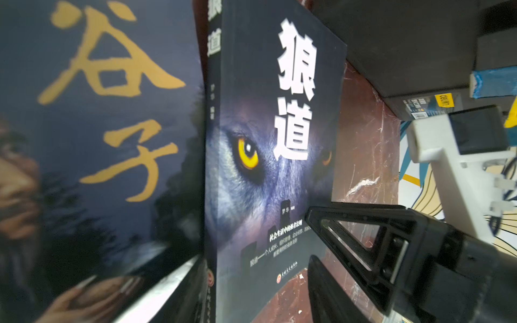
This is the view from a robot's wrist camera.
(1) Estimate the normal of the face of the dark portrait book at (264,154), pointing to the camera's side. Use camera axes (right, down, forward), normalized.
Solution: [0.71, 0.09, -0.70]
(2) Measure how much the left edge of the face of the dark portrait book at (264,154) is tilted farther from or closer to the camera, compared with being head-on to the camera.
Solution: Closer by 48 deg.
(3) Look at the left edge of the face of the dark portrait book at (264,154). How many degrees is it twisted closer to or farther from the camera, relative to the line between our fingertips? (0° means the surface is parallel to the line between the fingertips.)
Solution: Closer by 45 deg.
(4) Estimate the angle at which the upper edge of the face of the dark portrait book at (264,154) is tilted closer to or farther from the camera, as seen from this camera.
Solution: Closer by 6 deg.
